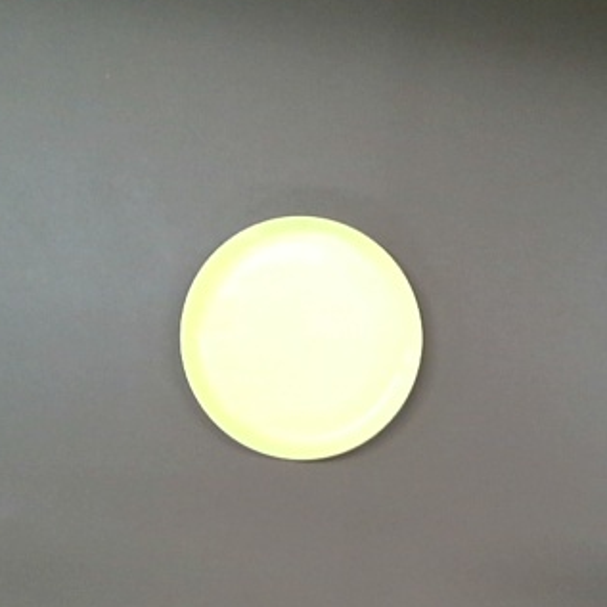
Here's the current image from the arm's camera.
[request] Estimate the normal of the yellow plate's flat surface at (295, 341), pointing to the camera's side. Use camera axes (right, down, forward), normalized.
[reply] [-0.11, -0.09, -0.99]
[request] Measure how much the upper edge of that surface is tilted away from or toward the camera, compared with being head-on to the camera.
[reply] 2 deg away from the camera
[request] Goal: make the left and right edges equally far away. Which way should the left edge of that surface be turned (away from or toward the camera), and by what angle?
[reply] turn it 7 deg toward the camera
